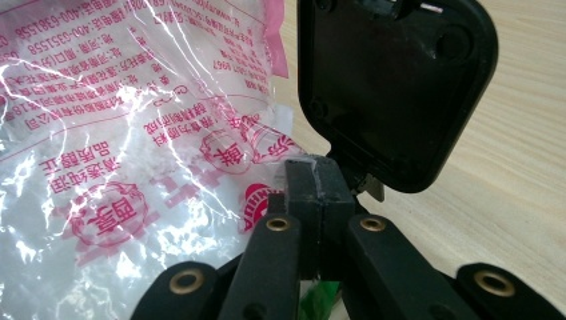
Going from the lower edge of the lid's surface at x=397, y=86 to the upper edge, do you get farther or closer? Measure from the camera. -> closer
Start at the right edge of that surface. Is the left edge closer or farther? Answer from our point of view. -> farther
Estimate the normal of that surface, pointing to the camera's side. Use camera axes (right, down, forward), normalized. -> x=-0.80, y=0.47, z=-0.37
